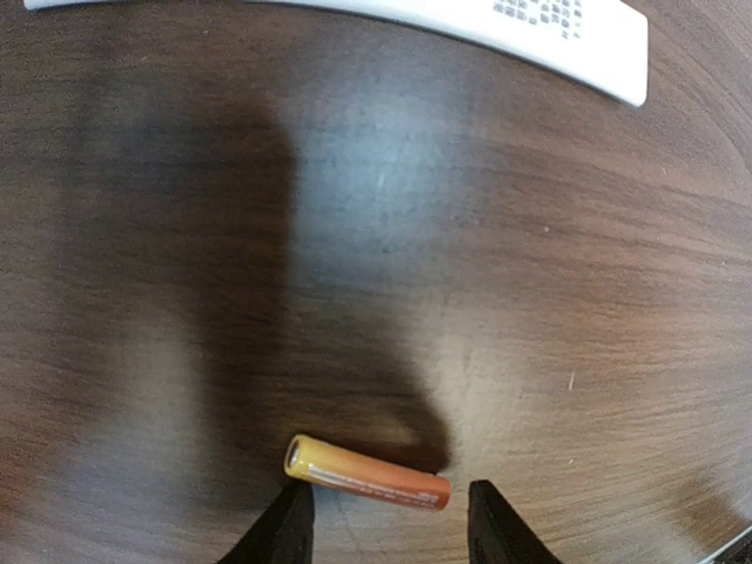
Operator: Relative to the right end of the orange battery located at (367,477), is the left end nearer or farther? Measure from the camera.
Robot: nearer
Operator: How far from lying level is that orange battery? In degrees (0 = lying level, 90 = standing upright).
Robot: 7 degrees
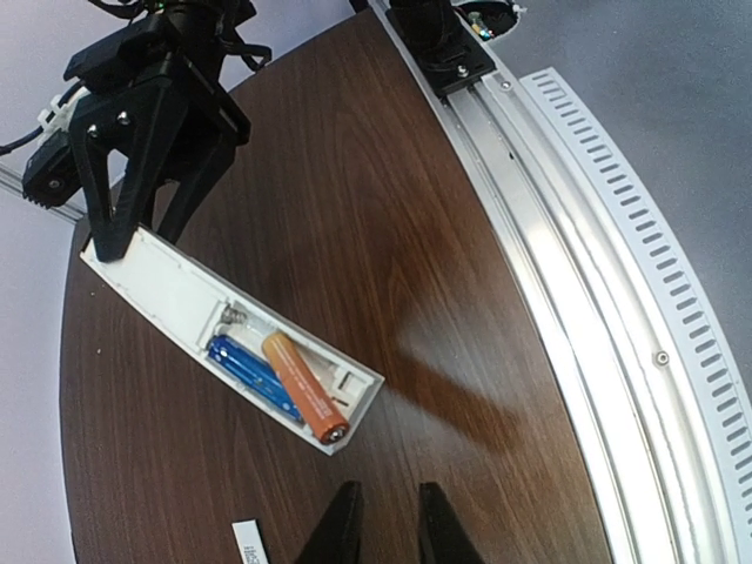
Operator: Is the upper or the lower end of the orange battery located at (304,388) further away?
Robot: upper
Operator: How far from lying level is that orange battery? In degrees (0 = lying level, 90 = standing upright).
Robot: 6 degrees
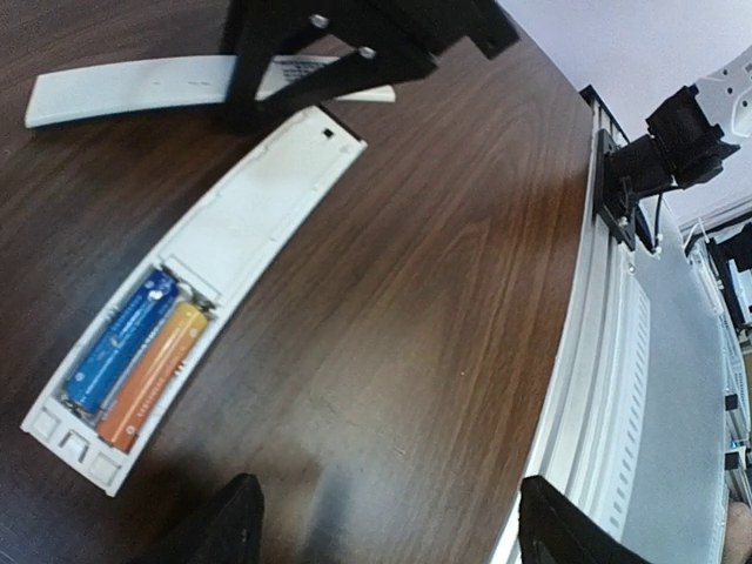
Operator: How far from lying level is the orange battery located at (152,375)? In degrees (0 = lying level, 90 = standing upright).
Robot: 4 degrees
